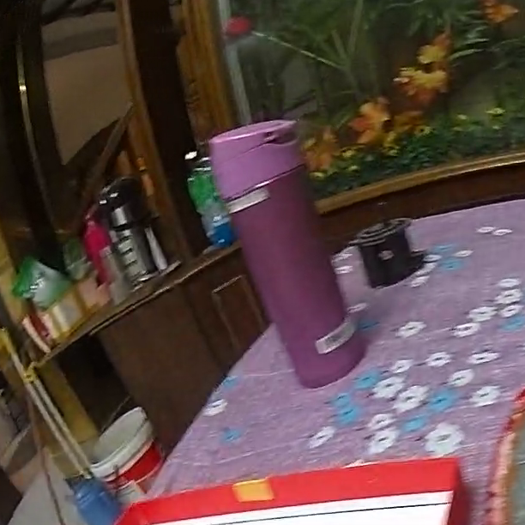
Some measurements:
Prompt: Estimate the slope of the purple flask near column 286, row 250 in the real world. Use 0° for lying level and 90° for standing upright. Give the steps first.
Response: Ends: lower column 339, row 377; upper column 244, row 121
Axis, upper to lower (right, down, forward): [0.42, 0.89, 0.18]
Up: [-0.39, -0.90, -0.18]
Result: 88 degrees

